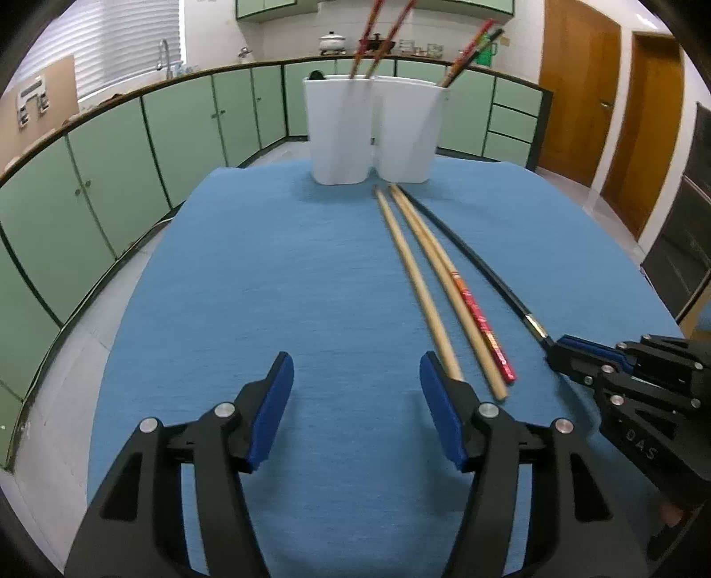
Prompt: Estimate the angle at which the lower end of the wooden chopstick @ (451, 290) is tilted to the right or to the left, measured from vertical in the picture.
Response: 27 deg to the right.

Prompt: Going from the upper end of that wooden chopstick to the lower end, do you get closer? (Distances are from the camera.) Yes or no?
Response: Yes.

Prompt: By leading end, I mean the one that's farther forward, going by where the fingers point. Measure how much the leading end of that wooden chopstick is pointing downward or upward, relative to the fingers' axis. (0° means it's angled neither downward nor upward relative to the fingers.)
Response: 32 deg upward.

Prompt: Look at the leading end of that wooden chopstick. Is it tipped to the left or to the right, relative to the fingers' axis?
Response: To the left.

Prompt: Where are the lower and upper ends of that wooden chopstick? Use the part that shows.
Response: (502, 400) and (391, 185)

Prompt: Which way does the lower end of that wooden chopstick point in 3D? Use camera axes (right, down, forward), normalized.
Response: [0.16, 0.72, -0.68]

